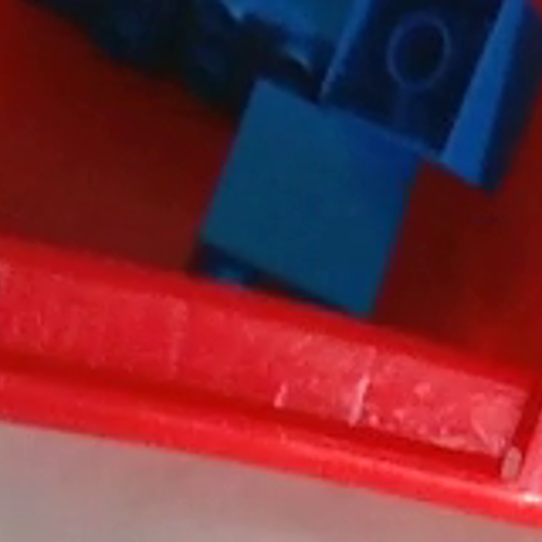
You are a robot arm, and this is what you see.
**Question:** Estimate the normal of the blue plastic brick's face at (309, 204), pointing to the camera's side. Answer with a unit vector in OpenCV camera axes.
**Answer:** x=0.23, y=-0.54, z=-0.81

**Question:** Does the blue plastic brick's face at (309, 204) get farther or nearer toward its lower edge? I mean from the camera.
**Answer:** Nearer.

